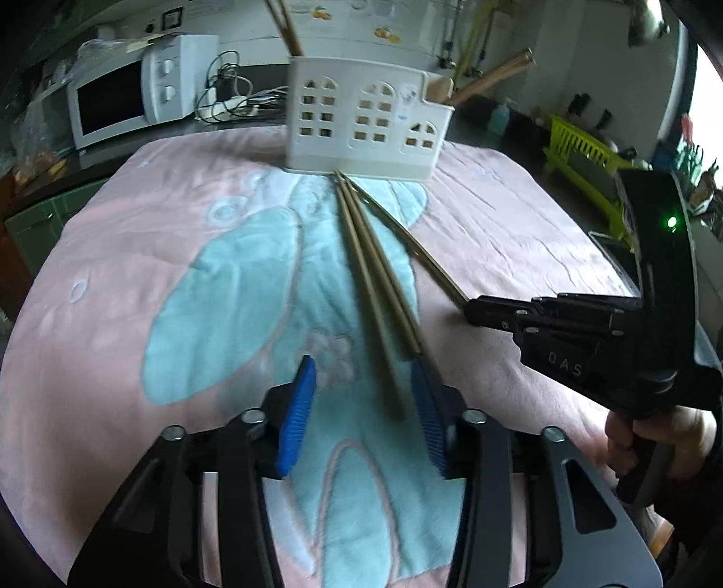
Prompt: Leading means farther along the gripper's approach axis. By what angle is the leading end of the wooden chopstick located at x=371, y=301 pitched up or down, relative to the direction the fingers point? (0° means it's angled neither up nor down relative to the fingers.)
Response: Up by 37°

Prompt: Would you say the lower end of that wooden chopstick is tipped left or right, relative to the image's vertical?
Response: Right

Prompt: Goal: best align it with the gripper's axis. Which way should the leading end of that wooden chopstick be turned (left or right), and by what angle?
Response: Turn it right by 15°

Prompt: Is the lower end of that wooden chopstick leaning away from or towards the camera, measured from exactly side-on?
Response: Towards the camera

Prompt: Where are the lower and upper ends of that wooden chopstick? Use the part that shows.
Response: x=404, y=418 and x=337, y=184

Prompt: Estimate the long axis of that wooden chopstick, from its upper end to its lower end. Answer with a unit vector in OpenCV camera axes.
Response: (0.21, 0.78, -0.59)

